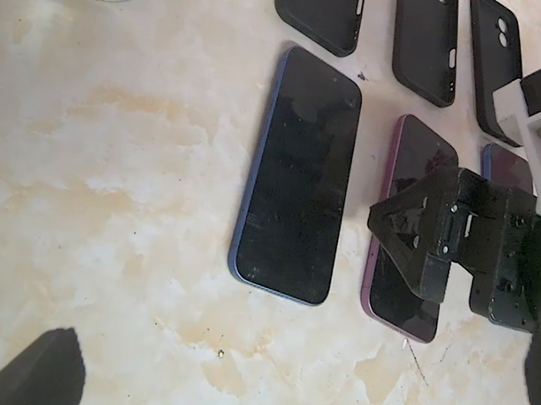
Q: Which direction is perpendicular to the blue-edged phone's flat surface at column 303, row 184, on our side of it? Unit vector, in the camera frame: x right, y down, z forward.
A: (0.55, -0.09, -0.83)
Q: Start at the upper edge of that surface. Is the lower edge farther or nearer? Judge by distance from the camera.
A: Nearer.
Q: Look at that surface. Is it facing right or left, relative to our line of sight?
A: Right.
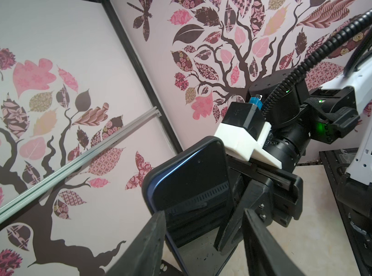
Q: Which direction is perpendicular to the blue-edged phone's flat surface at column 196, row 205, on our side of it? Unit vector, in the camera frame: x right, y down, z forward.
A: (0.58, 0.24, -0.78)
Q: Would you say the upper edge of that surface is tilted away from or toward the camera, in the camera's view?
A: Toward.
